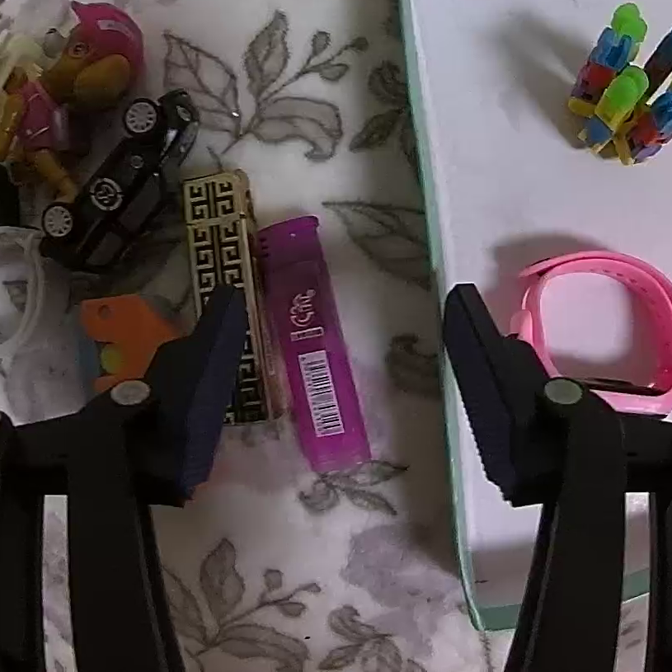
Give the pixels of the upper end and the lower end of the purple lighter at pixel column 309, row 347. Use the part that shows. column 285, row 219 and column 335, row 473
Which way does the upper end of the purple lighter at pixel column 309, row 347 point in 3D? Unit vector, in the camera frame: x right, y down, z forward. (-0.19, -0.98, 0.00)
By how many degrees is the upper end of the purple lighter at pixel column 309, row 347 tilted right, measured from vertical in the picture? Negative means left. -11
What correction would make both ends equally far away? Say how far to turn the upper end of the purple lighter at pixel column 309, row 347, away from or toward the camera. Turn it 1° away from the camera
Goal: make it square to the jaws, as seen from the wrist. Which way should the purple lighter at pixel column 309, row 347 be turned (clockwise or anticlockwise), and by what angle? Turn it 14° clockwise
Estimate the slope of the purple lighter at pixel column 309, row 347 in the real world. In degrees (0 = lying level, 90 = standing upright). 1°
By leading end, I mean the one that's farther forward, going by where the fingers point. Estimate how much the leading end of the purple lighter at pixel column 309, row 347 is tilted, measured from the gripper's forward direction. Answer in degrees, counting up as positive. 56
